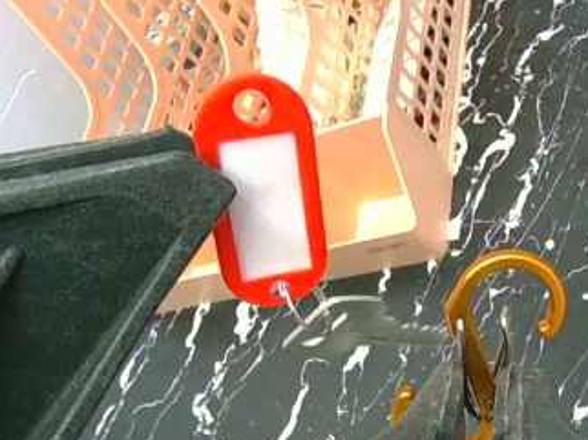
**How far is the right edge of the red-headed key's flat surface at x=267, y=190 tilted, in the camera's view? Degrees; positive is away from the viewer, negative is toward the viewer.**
7

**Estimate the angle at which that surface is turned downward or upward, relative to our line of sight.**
16° downward

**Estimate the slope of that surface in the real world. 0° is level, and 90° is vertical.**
71°

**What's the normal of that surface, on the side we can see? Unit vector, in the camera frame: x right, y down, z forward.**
(0.16, 0.30, -0.94)

